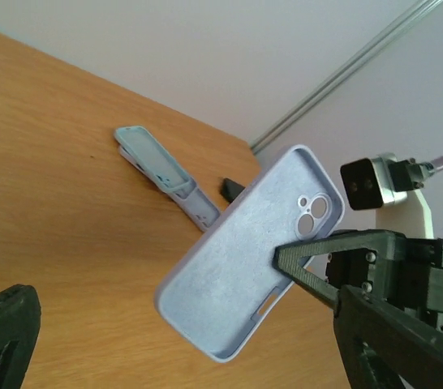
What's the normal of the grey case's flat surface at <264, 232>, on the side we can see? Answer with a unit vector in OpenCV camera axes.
x=0.50, y=0.14, z=-0.85
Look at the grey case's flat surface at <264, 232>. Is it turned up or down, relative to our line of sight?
down
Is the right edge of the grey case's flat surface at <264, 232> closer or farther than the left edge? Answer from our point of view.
farther
